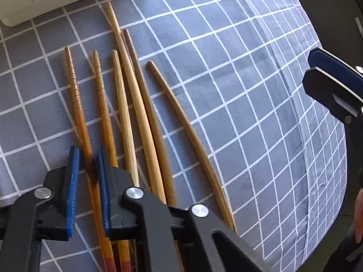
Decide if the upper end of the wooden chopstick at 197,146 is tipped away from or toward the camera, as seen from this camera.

toward

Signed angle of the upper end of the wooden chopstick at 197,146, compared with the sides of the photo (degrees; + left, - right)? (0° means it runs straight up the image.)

26

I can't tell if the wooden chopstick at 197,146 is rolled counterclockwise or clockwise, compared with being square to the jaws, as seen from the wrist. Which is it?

counterclockwise

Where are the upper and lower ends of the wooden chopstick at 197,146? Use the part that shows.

149,61 and 233,234

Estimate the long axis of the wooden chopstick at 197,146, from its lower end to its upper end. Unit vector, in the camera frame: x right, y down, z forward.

(-0.48, -0.87, -0.15)

